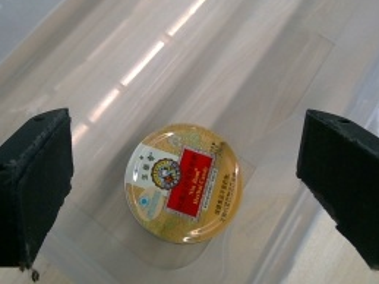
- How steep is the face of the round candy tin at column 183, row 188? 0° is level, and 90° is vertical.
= 1 degree
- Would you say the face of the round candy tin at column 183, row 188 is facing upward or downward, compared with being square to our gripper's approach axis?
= up
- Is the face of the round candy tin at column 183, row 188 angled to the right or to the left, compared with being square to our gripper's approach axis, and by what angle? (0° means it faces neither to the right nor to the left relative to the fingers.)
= right by 3 degrees
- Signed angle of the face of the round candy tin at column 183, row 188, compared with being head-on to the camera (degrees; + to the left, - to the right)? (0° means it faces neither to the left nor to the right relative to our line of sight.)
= -7
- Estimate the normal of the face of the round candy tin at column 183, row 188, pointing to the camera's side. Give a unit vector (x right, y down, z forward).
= x=0.14, y=-0.20, z=-0.97
